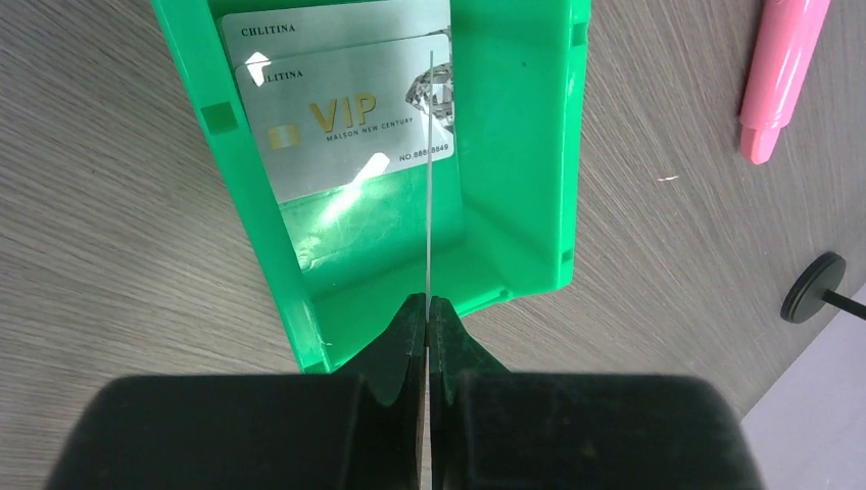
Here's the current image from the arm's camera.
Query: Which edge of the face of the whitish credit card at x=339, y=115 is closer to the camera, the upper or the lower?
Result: The upper edge
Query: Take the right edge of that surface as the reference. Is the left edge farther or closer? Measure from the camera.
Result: Closer
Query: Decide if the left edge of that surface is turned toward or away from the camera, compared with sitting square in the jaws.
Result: Toward the camera
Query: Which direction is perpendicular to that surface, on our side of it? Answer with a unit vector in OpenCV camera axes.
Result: (0.46, 0.47, -0.76)
